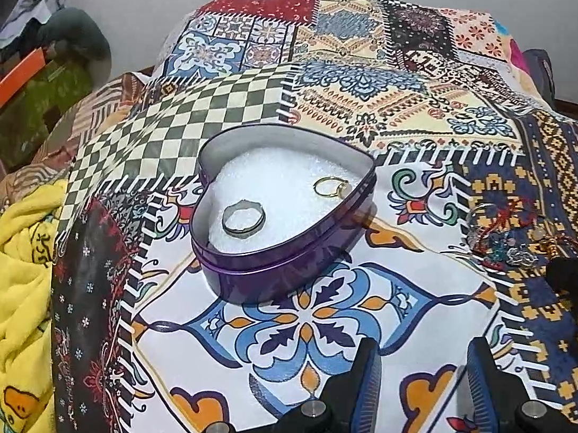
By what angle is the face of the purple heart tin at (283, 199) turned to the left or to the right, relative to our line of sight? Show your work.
Normal (right, down, forward): (-0.11, -0.71, -0.69)
Result: 10° left
